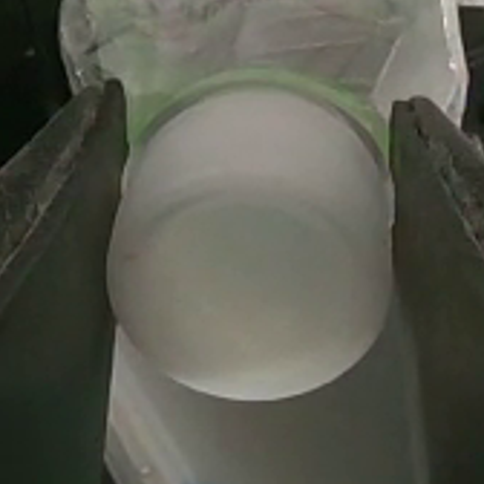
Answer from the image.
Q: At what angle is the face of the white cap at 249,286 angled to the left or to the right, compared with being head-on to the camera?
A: To the left by 2°
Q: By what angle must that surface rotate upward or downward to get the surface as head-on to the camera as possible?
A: Turn it upward by 28°
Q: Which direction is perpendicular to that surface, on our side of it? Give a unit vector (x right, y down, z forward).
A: x=-0.04, y=0.44, z=-0.90
